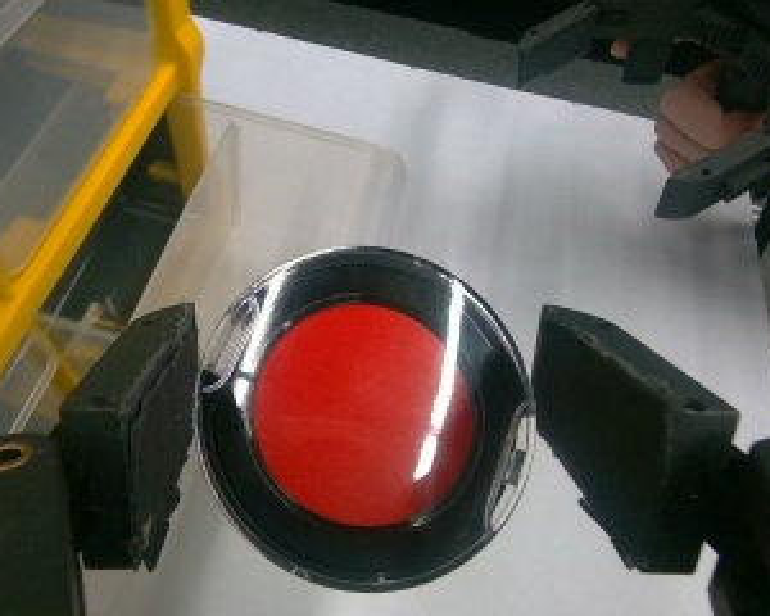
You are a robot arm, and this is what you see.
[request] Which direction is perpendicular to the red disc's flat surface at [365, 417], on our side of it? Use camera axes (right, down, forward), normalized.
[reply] x=0.19, y=-0.33, z=-0.92
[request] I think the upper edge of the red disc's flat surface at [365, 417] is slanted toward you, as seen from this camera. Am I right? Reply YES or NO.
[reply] NO
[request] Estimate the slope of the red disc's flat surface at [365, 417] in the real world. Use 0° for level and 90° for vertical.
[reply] 10°
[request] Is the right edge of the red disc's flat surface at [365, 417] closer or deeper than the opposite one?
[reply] deeper
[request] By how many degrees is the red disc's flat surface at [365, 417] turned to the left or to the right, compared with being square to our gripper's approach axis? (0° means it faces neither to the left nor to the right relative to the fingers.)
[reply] 5° to the right
